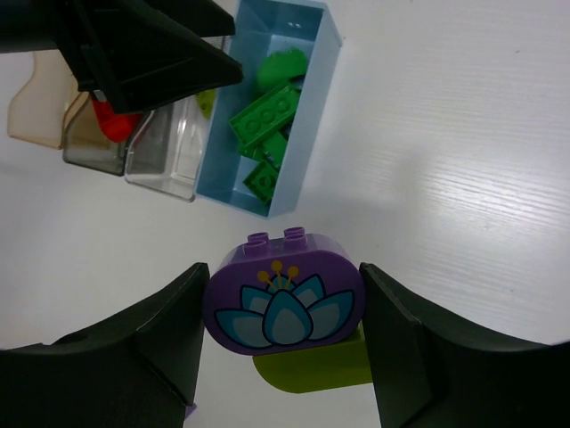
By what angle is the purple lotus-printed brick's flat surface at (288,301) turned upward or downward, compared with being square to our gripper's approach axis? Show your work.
Normal (right, down, forward): x=0.00, y=0.18, z=-0.98
Fingers: x=0.00, y=-0.75, z=0.67
Result: up by 38 degrees
